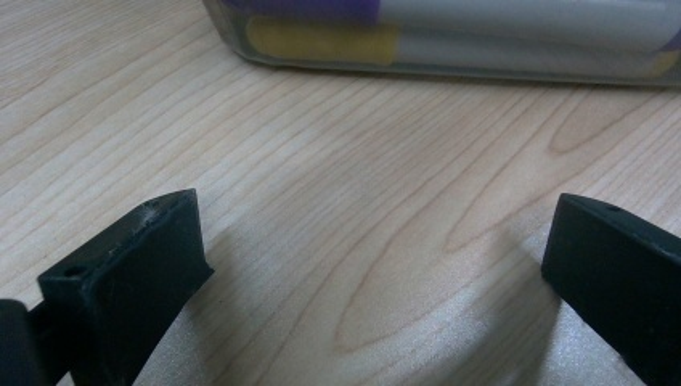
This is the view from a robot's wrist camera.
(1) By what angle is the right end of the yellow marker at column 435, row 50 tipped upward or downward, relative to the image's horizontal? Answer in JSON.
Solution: {"direction": "down", "degrees": 4}
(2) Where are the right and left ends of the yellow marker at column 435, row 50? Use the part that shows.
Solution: column 675, row 66 and column 248, row 38
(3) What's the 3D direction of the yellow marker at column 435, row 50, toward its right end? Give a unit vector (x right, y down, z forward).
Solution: (1.00, 0.06, 0.00)
